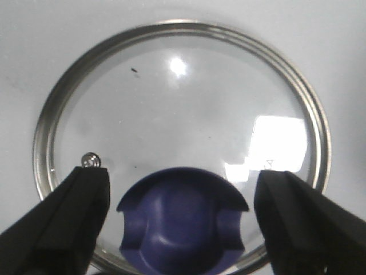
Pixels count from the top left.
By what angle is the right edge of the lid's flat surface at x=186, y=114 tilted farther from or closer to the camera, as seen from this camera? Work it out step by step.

Normal (right, down, forward): x=0.02, y=0.36, z=-0.93
Result: Farther by 2 deg.

